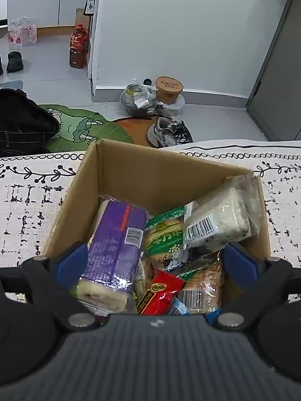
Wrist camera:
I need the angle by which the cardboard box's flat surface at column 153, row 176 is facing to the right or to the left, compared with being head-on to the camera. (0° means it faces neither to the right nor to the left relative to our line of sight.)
11 degrees left
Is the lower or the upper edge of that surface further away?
lower
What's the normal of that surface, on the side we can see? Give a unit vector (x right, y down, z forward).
[-0.16, 0.70, -0.69]
